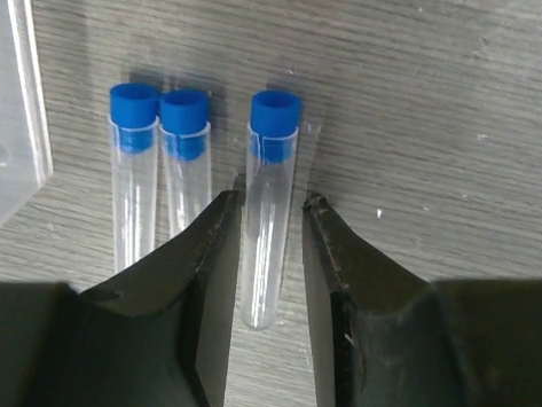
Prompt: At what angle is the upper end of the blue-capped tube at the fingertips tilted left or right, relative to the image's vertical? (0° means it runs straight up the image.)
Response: 5° right

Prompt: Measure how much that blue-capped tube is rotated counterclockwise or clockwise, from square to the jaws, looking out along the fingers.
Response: 5° clockwise

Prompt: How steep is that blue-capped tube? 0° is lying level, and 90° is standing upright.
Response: 6°

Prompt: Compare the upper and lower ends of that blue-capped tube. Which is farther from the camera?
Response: lower

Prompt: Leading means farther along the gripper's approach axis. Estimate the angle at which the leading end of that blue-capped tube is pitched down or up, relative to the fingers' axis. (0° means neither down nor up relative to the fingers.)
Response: 75° up

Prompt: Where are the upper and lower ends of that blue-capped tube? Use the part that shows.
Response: column 277, row 90 and column 256, row 328

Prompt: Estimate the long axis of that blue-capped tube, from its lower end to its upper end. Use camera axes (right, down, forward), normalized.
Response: x=0.07, y=-0.74, z=-0.67

